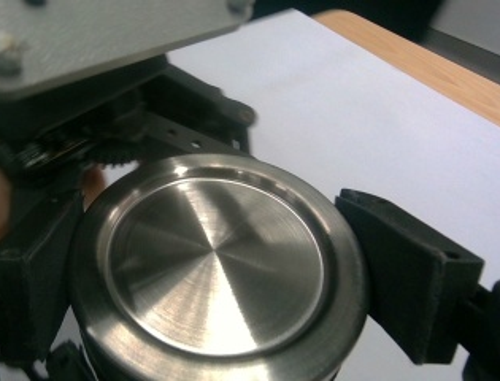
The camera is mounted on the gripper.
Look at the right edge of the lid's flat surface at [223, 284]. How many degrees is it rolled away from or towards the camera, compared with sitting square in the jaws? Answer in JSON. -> {"direction": "away", "degrees": 1}
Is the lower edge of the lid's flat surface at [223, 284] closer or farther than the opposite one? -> closer
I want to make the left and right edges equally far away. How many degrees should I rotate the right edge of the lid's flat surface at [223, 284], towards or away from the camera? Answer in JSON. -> {"turn": "towards", "degrees": 8}
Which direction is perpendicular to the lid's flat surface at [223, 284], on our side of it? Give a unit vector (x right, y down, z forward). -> x=0.19, y=-0.57, z=-0.80
